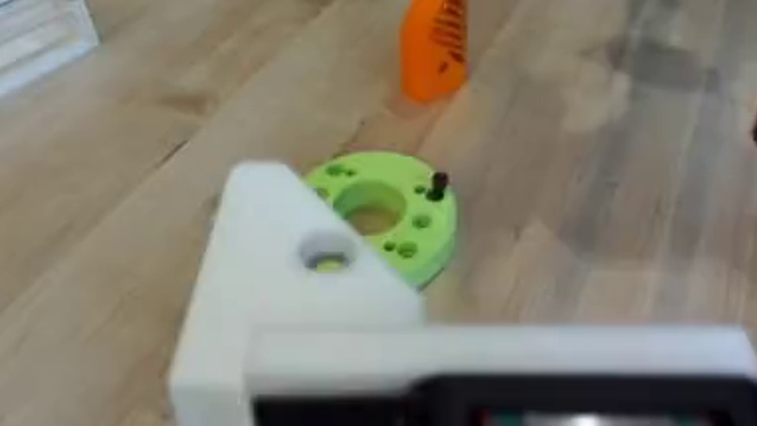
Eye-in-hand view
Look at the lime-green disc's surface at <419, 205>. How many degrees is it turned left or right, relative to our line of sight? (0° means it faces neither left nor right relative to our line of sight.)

1 degree left

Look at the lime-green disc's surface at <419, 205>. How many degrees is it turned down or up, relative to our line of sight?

43 degrees up

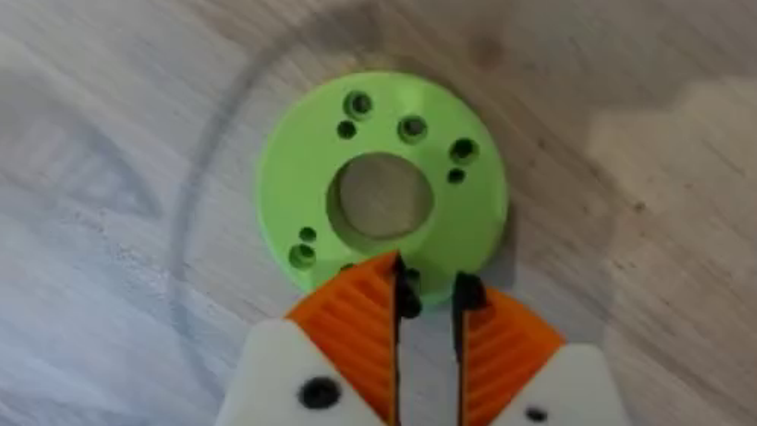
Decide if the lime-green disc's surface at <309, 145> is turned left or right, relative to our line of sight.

Left

